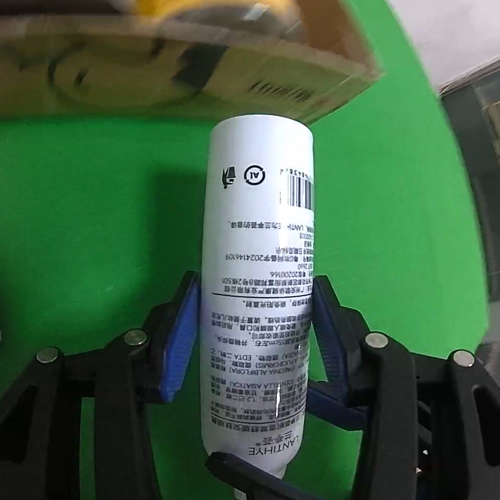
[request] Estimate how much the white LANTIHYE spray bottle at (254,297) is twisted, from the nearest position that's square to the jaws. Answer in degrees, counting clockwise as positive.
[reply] 4
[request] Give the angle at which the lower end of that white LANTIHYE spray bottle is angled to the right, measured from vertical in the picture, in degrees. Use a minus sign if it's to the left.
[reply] -4
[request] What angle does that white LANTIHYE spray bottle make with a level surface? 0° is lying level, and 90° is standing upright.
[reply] 9 deg
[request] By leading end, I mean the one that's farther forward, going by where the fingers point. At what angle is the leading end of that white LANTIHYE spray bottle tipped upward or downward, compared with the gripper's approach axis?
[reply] Upward by 66 deg
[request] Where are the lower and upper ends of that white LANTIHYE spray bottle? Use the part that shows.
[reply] (240,476) and (267,115)
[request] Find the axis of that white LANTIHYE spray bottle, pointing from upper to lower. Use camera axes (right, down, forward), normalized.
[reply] [-0.07, 1.00, 0.01]
